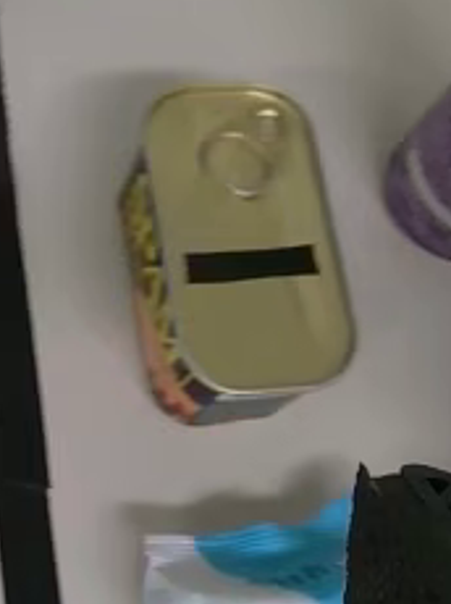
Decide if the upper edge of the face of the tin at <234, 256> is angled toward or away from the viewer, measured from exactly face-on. away from the viewer
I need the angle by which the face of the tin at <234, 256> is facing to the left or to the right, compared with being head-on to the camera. to the right by 19 deg
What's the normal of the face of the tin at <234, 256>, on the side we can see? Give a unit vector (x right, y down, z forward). (0.28, -0.36, -0.89)
